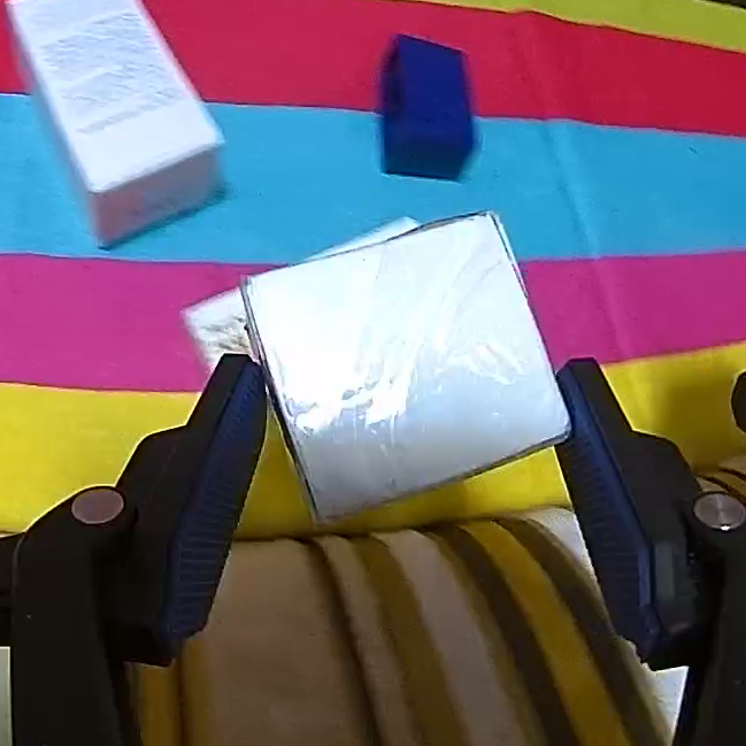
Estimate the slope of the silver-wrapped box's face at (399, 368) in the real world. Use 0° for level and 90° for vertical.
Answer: 16 deg.
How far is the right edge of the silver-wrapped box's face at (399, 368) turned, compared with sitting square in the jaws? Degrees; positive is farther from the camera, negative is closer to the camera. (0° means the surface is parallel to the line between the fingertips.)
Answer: 1
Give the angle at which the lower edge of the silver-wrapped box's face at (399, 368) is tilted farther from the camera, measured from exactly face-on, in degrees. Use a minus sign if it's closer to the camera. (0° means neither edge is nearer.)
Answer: -14
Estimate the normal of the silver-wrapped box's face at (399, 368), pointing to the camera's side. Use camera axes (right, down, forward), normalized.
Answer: [0.00, -0.23, -0.97]
